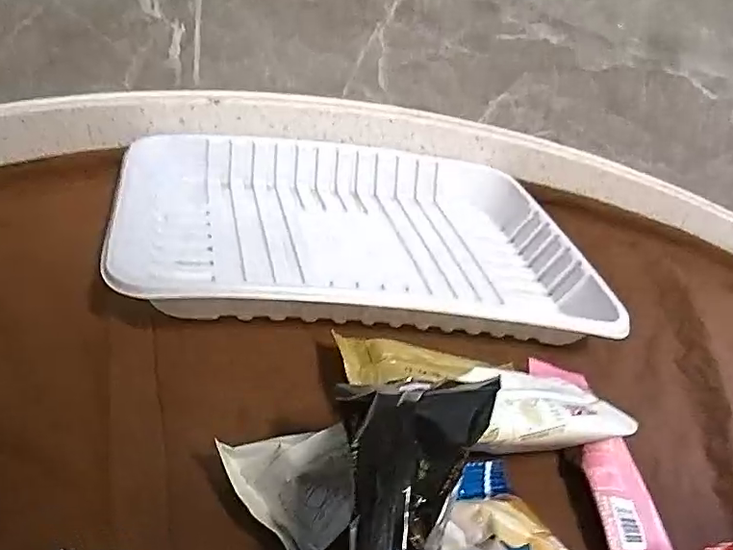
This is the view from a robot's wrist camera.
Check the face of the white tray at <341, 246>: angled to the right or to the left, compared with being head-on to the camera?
right
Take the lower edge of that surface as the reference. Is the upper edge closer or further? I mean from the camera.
further
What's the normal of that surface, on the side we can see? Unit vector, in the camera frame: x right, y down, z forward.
(0.22, -0.82, -0.52)
